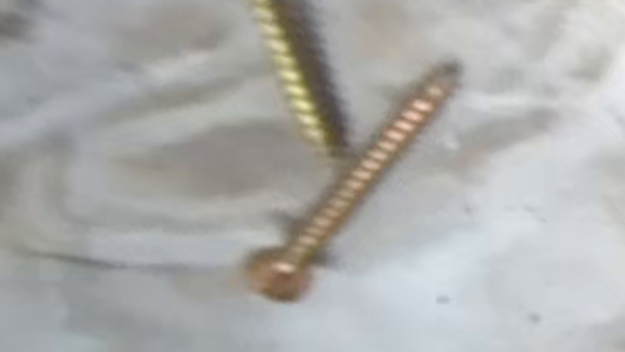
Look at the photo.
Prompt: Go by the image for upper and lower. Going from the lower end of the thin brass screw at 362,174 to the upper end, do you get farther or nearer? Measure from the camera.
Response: Nearer.

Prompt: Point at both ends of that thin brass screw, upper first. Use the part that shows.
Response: 455,64 and 261,295

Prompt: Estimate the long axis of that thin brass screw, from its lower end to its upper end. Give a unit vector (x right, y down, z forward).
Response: x=0.38, y=-0.56, z=-0.73

